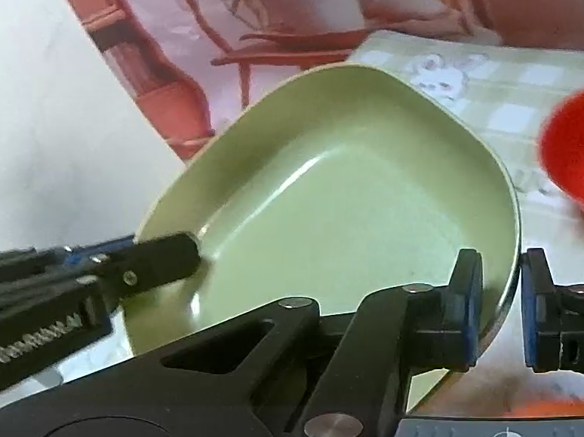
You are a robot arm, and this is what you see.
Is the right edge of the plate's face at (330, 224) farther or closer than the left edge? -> closer
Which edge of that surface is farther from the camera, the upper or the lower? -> the upper edge
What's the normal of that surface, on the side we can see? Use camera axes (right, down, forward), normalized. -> x=-0.58, y=-0.42, z=-0.70
